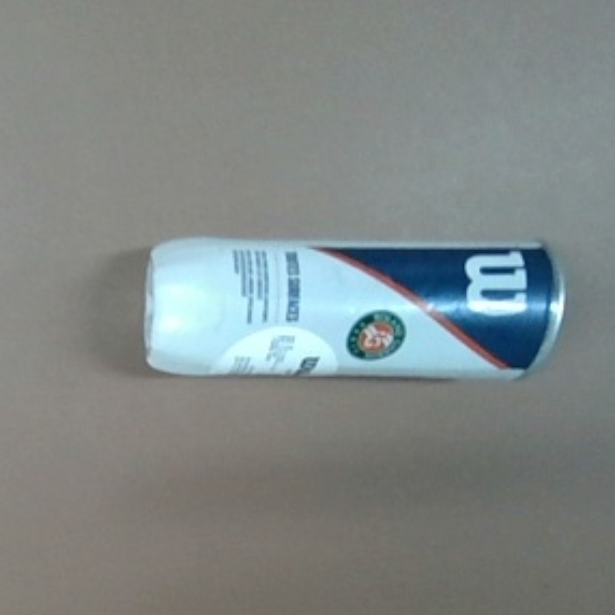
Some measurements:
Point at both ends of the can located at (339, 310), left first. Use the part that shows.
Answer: (145, 309) and (562, 313)
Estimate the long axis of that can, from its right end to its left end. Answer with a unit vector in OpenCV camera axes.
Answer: (-0.97, -0.04, -0.23)
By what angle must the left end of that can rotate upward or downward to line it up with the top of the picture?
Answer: turn it downward by 1 degree
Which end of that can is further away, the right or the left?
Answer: the right end
